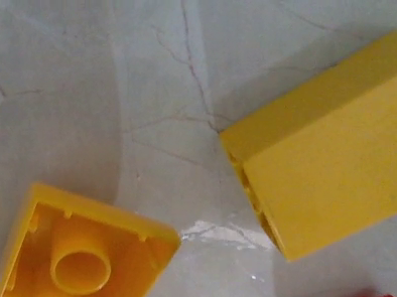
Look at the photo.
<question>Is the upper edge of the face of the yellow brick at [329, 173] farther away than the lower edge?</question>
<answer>no</answer>
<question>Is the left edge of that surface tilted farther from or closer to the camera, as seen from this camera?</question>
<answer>closer</answer>
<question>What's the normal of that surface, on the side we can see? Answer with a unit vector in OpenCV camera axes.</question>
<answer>(0.29, 0.38, -0.88)</answer>
